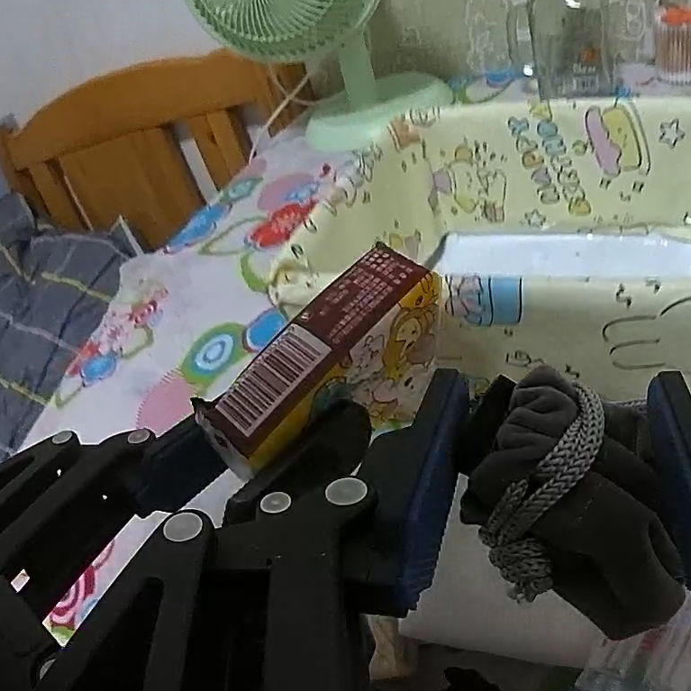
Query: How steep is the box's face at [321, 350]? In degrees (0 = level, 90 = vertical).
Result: 22 degrees.
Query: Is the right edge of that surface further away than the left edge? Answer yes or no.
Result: No.
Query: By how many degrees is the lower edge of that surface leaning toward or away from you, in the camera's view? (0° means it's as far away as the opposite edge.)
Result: Toward me by 29 degrees.
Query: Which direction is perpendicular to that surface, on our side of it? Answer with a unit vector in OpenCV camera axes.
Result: x=-0.12, y=-0.48, z=-0.87
